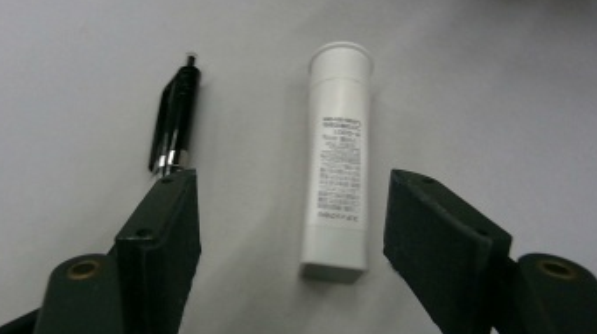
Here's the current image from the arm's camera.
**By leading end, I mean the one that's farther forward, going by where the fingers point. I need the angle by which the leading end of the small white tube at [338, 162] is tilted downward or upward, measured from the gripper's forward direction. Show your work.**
Ends: upper [341, 42]; lower [334, 281]
Axis, lower to upper (right, down, forward): (0.08, -0.87, 0.49)
Fingers: (-0.09, -0.29, 0.95)
Result: 44° upward

